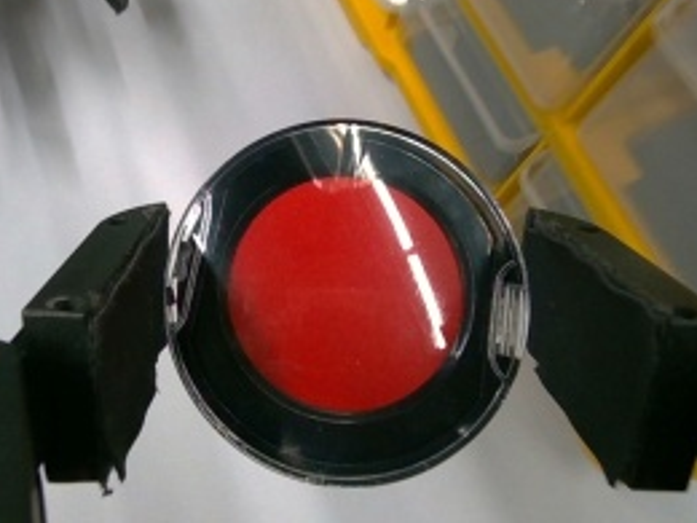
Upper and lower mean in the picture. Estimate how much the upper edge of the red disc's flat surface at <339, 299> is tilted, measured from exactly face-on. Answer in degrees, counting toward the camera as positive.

-6

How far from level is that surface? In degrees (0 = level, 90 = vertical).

5°

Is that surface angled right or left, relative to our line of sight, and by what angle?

5° right

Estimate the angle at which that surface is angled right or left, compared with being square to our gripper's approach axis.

1° left

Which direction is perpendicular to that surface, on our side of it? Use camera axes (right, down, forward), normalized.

x=0.10, y=-0.16, z=-0.98

